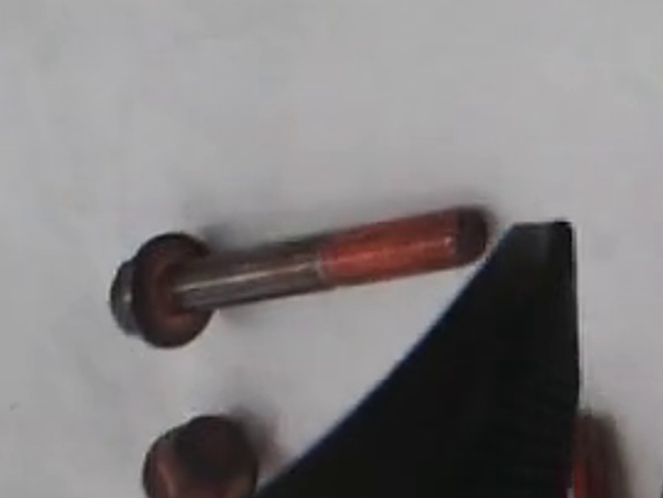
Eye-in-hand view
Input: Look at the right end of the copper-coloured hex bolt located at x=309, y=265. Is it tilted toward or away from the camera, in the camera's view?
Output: Toward the camera.
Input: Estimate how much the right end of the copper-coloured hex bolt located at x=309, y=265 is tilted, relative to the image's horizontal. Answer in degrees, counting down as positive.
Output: -11
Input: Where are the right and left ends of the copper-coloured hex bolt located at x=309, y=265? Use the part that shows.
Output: x=488, y=230 and x=111, y=304
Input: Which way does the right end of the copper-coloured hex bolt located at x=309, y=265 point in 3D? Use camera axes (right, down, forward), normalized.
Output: (0.76, -0.12, -0.63)
